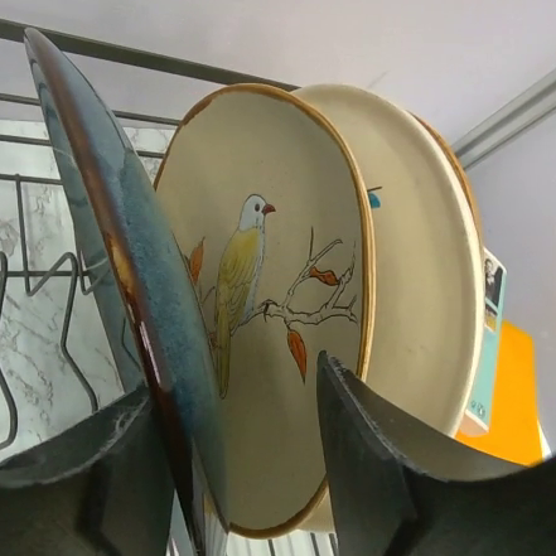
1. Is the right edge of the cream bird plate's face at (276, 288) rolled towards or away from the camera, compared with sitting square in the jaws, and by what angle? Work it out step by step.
Normal (right, down, forward): x=-0.79, y=-0.03, z=-0.61
Line between the fingertips: x=1.00, y=-0.01, z=0.04
Result: 55° towards
